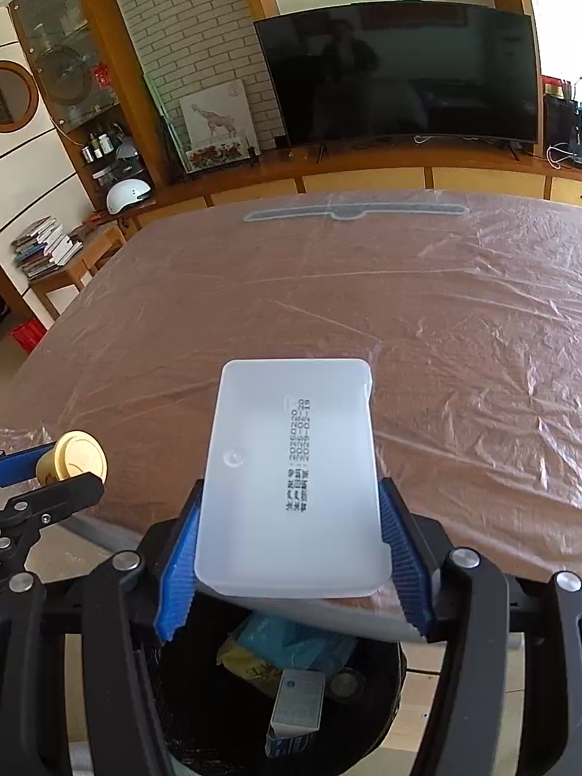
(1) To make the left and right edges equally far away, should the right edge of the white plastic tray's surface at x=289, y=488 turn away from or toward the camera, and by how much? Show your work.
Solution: Normal (right, down, forward): (-0.05, -0.59, -0.80)
Result: Turn it 3° away from the camera
